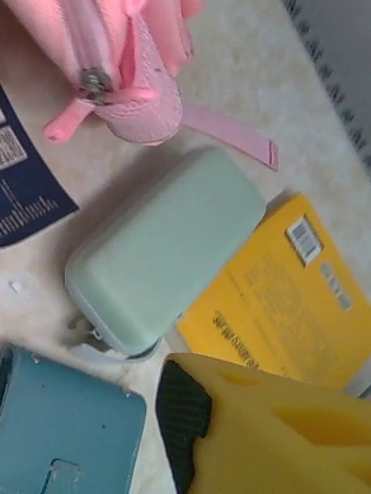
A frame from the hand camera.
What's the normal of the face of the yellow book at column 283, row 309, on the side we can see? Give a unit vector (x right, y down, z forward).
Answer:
(0.70, -0.21, -0.68)
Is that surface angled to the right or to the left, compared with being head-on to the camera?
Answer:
To the right
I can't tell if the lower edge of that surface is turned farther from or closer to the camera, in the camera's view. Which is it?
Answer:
Closer to the camera
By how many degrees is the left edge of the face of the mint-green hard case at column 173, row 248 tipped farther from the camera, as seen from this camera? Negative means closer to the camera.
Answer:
-41
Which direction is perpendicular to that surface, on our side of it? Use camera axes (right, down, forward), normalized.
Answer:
(0.66, -0.19, -0.72)
